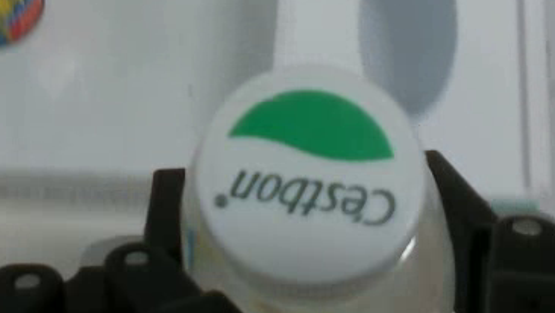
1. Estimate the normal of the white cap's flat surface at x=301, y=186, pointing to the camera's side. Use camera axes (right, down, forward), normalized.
(-0.06, -0.47, -0.88)
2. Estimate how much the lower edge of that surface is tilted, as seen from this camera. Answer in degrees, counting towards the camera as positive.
26
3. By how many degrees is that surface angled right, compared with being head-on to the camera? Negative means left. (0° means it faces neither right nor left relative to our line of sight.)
-2
